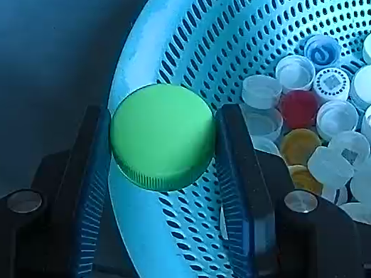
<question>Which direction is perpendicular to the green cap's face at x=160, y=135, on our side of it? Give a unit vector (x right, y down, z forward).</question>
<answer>x=0.03, y=-0.32, z=-0.95</answer>
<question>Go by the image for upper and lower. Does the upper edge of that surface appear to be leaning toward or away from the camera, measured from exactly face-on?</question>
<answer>Away.</answer>
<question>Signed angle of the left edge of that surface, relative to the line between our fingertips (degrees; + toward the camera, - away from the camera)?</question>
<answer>-2</answer>
